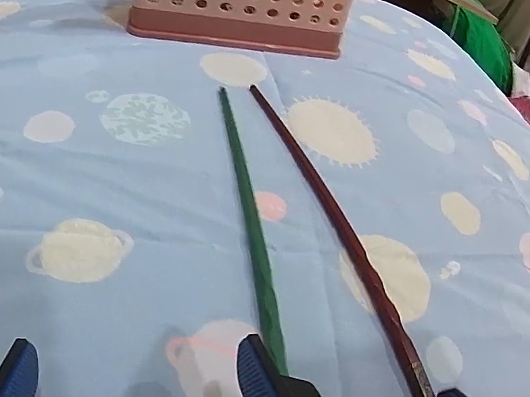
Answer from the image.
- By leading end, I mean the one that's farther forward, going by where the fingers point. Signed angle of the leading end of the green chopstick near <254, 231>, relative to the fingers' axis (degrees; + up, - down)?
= 37
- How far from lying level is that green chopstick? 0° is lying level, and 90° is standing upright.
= 0°
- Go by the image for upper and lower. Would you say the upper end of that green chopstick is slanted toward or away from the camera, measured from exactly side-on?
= Away
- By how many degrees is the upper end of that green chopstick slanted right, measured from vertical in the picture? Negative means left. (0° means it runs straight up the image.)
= -11
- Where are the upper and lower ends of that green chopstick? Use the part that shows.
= <221, 87> and <277, 375>
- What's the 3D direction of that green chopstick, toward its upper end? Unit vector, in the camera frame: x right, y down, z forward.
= (-0.18, -0.74, 0.65)
